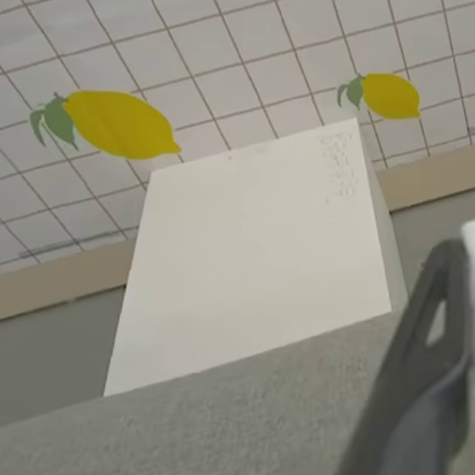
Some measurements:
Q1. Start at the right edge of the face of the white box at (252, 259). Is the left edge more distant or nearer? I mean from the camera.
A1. more distant

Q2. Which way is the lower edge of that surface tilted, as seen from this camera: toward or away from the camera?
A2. toward the camera

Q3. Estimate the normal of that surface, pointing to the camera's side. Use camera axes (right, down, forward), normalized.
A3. x=-0.38, y=-0.68, z=-0.62

